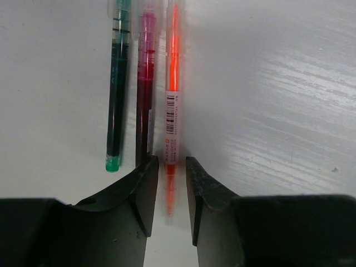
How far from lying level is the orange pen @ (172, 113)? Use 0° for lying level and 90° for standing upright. 1°
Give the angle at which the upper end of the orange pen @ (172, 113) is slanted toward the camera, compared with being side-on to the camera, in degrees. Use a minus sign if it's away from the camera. 18
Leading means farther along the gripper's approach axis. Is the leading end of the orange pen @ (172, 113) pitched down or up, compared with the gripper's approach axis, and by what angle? up by 59°
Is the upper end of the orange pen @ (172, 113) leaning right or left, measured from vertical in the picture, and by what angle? right by 1°
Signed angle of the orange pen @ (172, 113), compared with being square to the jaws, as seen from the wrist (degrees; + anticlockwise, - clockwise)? -3
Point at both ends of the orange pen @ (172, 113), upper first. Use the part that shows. (175, 0) and (169, 217)
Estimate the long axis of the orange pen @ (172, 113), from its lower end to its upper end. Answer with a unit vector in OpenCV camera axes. [0.03, -0.94, -0.34]
